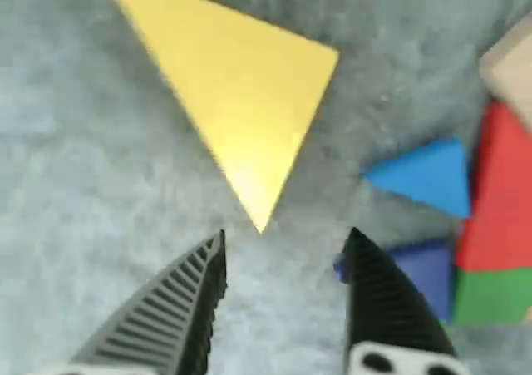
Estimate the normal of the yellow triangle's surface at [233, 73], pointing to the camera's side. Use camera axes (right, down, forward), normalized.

x=0.02, y=0.29, z=-0.96

